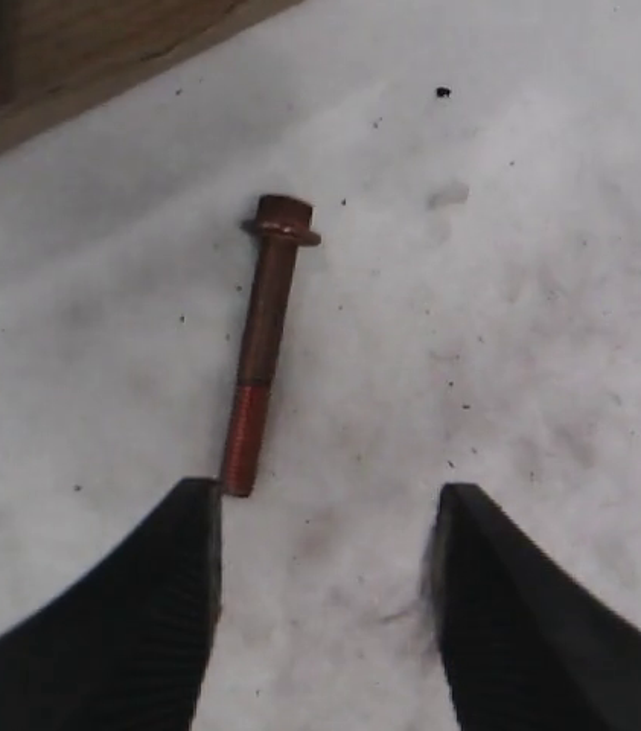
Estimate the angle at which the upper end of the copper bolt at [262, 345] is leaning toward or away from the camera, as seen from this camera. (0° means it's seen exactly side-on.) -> 5° away.
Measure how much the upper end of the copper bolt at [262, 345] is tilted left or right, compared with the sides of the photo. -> 11° right.
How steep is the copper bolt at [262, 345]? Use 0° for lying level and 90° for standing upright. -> 0°.
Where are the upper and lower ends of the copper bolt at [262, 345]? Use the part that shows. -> [289, 197] and [233, 495]
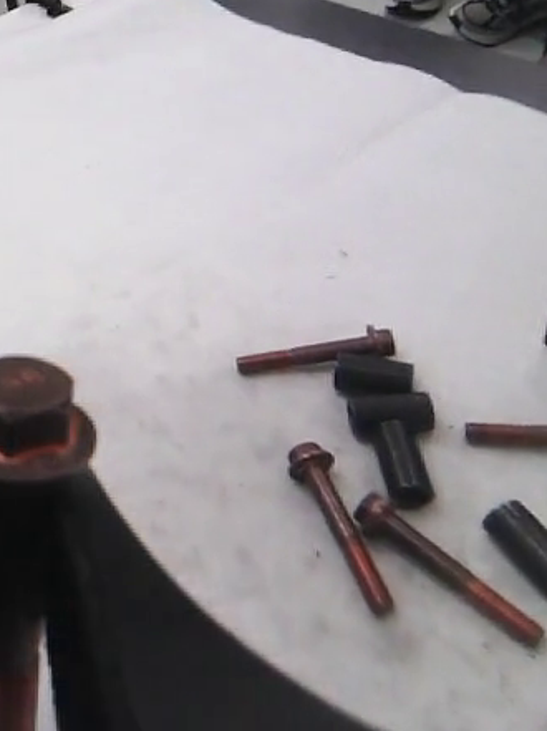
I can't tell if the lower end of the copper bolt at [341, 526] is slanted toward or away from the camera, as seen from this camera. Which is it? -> Toward.
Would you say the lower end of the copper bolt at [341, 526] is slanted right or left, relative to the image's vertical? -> Right.
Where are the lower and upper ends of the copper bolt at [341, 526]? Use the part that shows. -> [388, 613] and [298, 445]
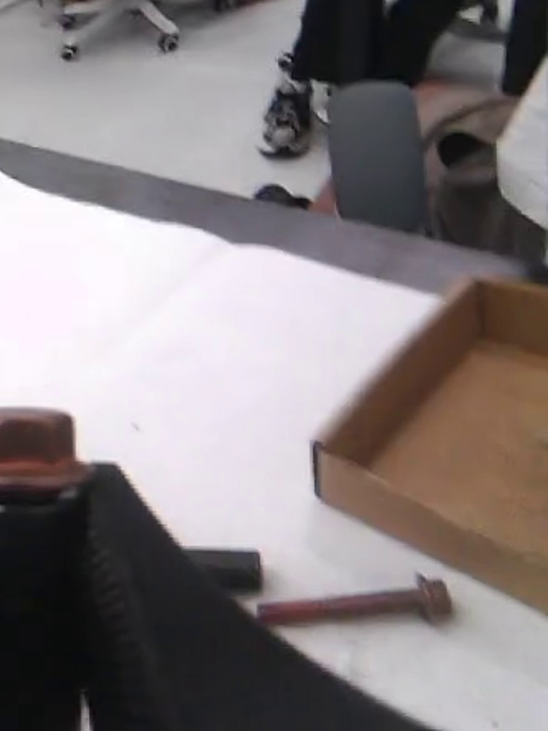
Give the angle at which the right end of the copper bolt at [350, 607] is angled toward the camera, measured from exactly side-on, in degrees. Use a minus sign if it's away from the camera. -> -4
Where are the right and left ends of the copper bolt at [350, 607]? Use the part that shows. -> [450, 596] and [257, 616]
